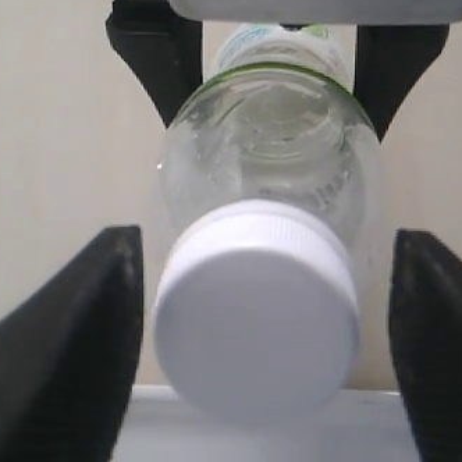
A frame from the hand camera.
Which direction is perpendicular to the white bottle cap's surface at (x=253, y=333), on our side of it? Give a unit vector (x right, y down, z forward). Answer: (-0.25, 0.29, -0.92)
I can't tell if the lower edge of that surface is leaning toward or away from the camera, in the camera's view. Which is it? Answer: away from the camera
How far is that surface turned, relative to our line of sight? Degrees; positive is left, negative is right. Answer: 14
